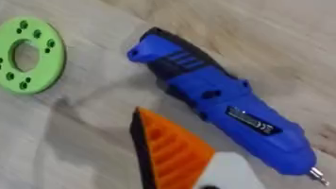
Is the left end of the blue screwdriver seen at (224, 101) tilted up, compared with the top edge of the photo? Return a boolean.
True
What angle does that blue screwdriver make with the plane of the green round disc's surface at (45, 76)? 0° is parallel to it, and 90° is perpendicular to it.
4°.
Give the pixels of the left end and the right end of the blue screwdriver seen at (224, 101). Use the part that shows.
(140, 36) and (329, 183)
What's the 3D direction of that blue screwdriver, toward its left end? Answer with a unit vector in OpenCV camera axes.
(-0.76, -0.65, -0.05)
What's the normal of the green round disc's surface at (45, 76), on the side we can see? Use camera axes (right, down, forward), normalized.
(0.14, 0.03, -0.99)
